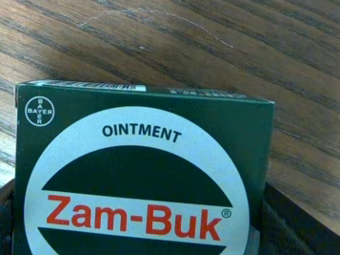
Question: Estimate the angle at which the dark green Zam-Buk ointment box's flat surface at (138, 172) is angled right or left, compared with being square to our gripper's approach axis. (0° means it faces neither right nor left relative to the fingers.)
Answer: Left by 3 deg.

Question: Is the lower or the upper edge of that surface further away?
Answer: Lower.

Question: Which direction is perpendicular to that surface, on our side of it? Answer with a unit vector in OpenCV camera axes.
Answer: (0.09, 0.16, -0.98)

